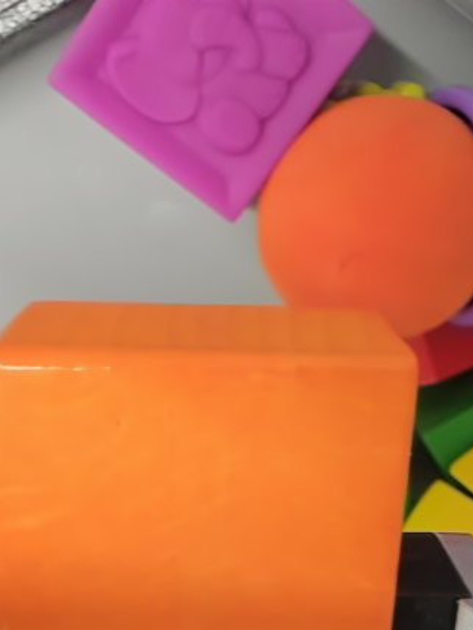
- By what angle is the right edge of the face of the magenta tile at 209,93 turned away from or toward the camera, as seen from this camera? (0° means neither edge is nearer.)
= Away from the camera by 4°.
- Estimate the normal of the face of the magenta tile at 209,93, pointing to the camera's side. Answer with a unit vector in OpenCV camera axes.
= [0.10, 0.18, -0.98]
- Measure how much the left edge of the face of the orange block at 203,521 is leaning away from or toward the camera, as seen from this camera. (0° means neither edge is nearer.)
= 0°.
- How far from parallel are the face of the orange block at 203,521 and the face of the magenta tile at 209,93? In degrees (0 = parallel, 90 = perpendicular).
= 5°.
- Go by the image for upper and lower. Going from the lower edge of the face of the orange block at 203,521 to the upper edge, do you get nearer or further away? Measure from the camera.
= Nearer.
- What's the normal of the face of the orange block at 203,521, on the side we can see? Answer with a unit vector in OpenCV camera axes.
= [0.04, 0.25, -0.97]
